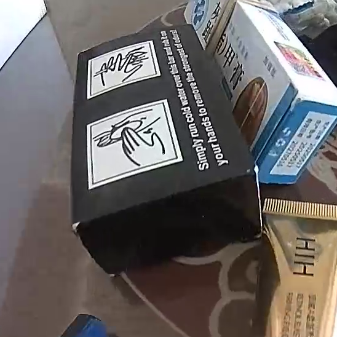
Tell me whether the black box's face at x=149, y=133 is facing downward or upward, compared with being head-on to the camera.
up

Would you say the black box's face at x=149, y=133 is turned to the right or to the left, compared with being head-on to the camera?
left

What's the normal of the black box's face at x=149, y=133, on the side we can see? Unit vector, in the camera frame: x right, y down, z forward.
x=-0.20, y=-0.64, z=-0.74

